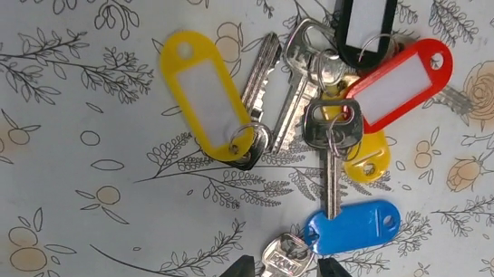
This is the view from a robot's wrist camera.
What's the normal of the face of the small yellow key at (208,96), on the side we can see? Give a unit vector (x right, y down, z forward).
[0.10, 0.14, -0.99]
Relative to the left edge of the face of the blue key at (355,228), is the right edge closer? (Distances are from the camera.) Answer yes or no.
no
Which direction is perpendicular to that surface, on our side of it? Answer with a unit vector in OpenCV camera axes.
[0.13, 0.03, -0.99]
